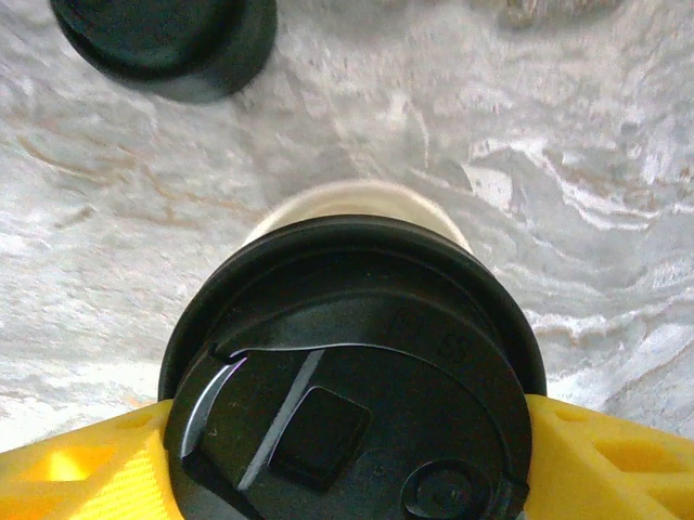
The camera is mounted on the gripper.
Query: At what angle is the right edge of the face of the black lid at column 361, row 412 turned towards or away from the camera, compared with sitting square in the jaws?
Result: away from the camera by 1°
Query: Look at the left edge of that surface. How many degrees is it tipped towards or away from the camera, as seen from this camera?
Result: towards the camera by 3°
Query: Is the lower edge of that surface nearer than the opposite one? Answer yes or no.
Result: no
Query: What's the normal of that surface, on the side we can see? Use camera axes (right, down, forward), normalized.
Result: [0.01, 0.22, -0.97]
